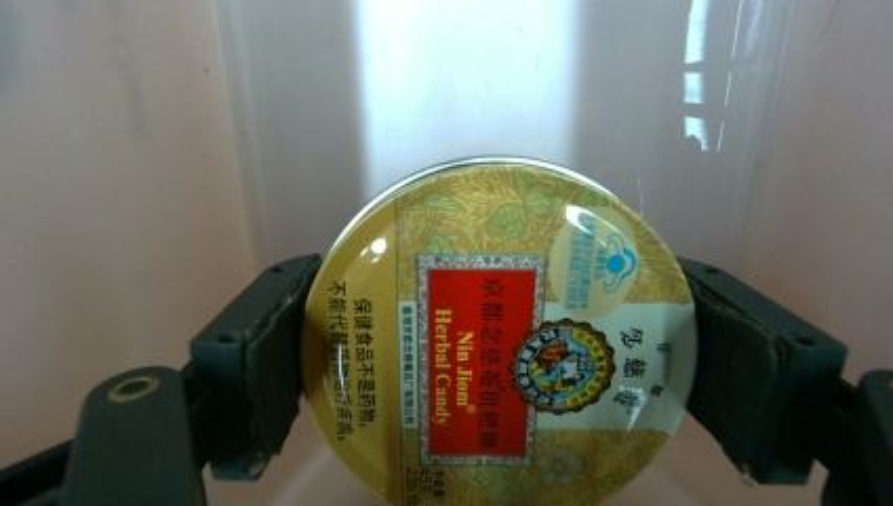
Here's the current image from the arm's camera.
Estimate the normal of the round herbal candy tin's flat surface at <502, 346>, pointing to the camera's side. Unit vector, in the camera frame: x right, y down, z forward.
[0.01, 0.17, -0.98]
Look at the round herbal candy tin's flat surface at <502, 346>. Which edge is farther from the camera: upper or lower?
lower
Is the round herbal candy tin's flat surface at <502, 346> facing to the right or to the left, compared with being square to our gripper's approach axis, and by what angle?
0 degrees
